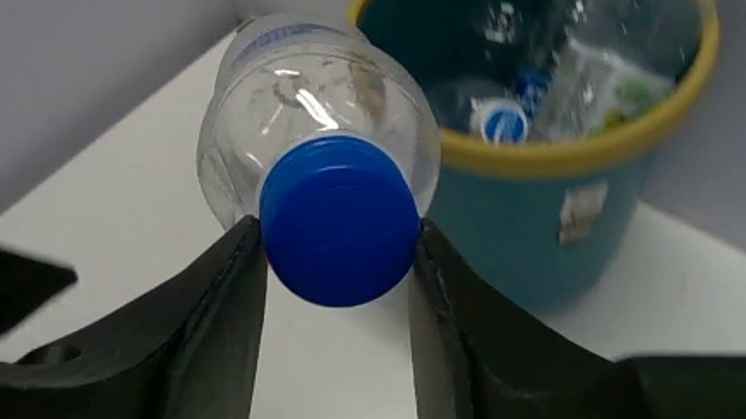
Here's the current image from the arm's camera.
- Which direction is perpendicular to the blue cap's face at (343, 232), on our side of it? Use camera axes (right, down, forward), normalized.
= x=0.08, y=0.36, z=-0.93
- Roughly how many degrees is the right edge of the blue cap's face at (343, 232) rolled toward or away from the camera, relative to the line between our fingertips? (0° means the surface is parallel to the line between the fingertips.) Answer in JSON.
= {"direction": "away", "degrees": 4}
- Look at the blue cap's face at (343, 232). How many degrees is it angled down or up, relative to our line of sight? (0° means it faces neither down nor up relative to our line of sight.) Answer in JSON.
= {"direction": "down", "degrees": 23}
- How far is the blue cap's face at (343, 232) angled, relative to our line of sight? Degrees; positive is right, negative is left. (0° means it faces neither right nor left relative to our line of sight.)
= 3
